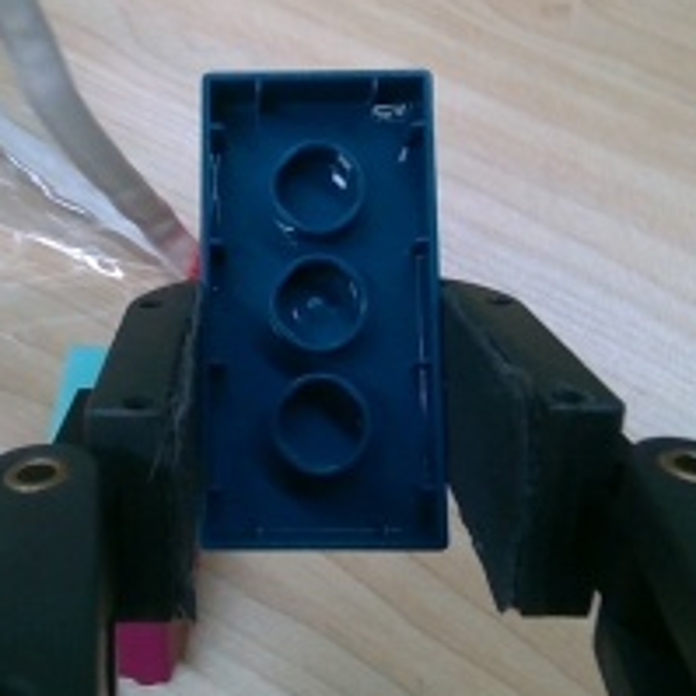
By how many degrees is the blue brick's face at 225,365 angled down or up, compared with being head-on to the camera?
up by 5 degrees

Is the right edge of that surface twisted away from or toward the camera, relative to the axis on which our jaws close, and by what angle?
toward the camera by 2 degrees

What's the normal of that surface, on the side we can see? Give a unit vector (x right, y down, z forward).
[0.09, -0.11, -0.99]

